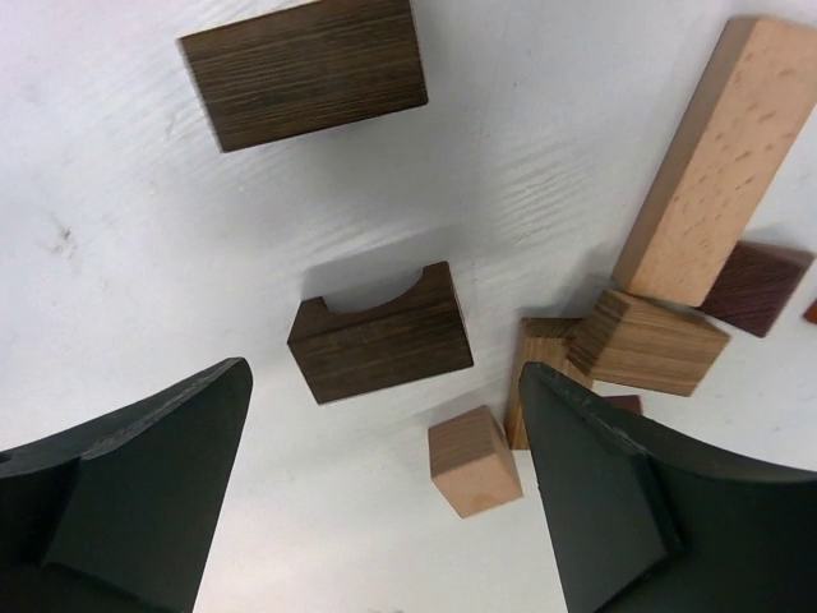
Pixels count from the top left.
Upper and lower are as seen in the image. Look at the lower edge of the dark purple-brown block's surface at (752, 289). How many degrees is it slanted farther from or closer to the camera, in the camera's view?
12 degrees farther from the camera
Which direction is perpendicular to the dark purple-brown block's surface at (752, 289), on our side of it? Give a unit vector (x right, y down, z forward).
(-0.63, 0.24, -0.74)
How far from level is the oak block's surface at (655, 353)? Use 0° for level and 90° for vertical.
17 degrees
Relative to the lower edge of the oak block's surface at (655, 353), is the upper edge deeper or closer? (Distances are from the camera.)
closer
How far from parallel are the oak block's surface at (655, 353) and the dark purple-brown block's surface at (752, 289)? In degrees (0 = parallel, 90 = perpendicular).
58 degrees
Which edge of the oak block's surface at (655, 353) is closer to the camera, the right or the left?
the left edge
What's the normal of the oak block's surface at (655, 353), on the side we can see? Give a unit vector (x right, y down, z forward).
(0.31, 0.46, -0.83)
